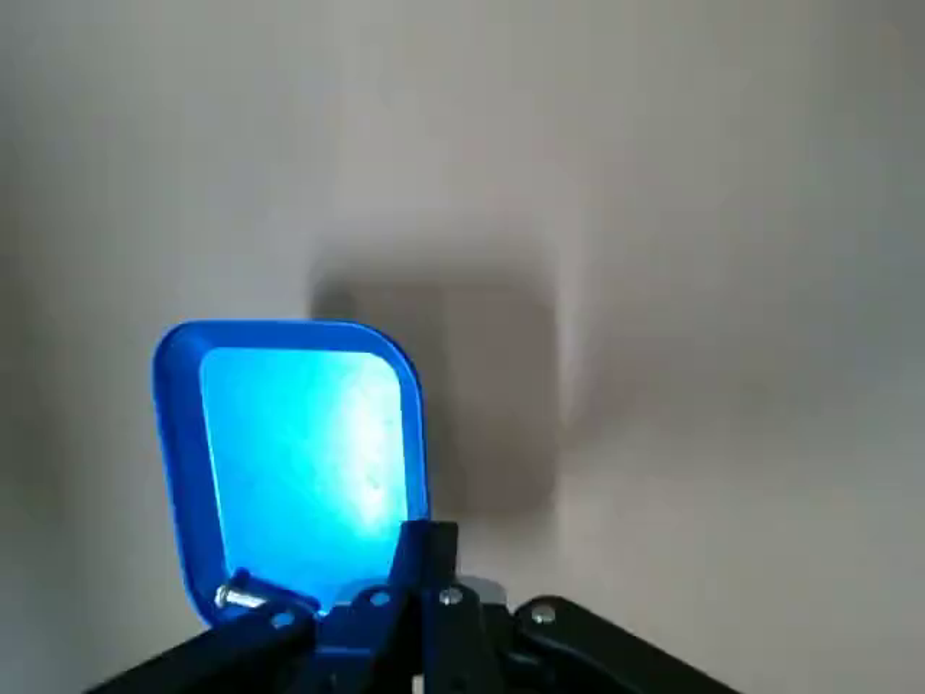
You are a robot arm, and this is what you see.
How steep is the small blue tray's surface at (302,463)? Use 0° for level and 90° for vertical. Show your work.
Normal (right, down, forward): (-0.19, 0.19, -0.96)
Up: (-0.28, 0.21, -0.94)
Result: 6 degrees.
